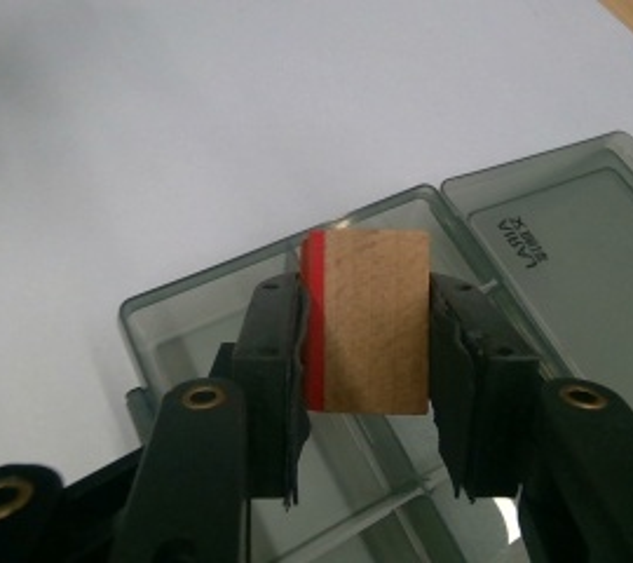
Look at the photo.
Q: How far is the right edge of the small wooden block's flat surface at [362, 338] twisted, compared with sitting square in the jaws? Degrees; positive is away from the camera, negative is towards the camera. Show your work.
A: Normal (right, down, forward): (-0.01, 0.17, -0.99)
Line between the fingertips: (1.00, 0.01, 0.00)
Result: -1
